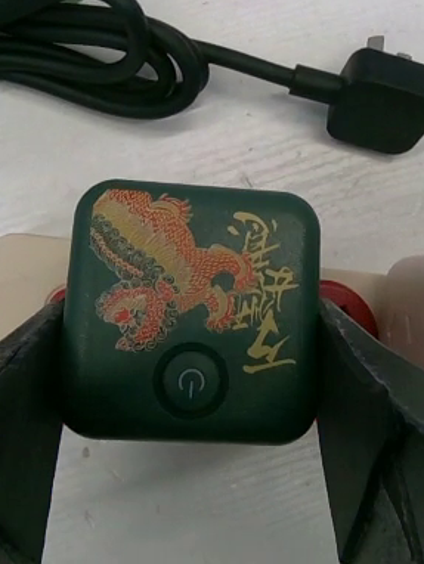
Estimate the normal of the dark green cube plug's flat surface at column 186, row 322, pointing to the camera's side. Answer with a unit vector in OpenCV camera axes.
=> [0.05, -0.05, -1.00]
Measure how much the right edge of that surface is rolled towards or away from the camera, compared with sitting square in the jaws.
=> 3 degrees away from the camera.
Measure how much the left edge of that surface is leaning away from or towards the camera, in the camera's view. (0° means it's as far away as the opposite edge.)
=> 0 degrees.
